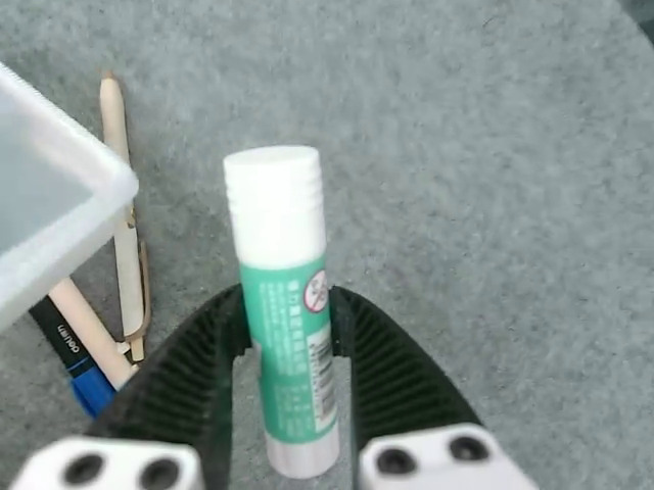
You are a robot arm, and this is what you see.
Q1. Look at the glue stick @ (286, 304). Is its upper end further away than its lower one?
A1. no

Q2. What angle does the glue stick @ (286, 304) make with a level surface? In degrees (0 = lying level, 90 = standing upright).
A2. 15 deg

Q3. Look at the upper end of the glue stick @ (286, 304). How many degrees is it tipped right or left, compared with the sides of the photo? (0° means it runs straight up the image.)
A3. 8 deg left

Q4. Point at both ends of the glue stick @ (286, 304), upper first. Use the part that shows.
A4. (265, 147) and (309, 477)

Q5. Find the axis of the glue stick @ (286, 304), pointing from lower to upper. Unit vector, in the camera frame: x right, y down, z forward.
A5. (-0.10, -0.95, -0.28)

